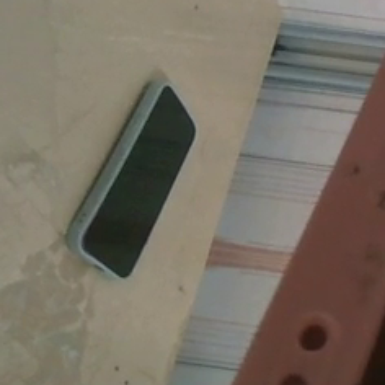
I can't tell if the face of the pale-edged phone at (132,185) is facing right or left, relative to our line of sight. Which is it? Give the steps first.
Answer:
Normal (right, down, forward): x=0.87, y=0.14, z=-0.48
Result: Right.
